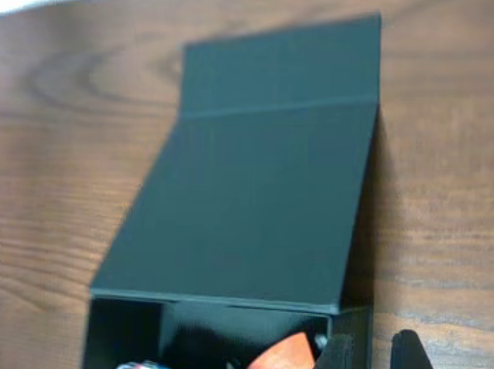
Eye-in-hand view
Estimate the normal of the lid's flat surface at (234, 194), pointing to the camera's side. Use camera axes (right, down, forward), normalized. [-0.42, -0.61, -0.67]
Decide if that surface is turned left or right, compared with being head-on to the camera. left
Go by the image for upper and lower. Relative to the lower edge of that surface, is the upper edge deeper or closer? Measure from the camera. deeper
